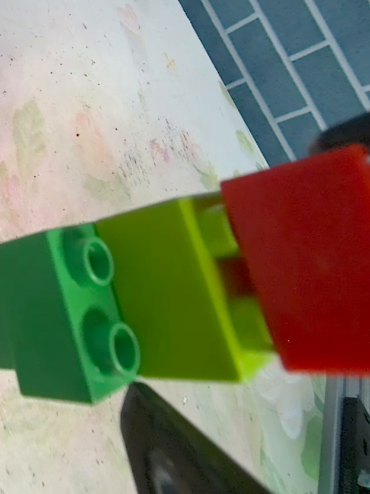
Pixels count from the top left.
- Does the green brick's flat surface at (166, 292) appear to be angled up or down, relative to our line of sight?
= Down
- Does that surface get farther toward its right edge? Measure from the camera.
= No
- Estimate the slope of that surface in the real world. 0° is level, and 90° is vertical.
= 85°
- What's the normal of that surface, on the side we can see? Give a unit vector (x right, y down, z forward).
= (-0.32, 0.10, -0.94)
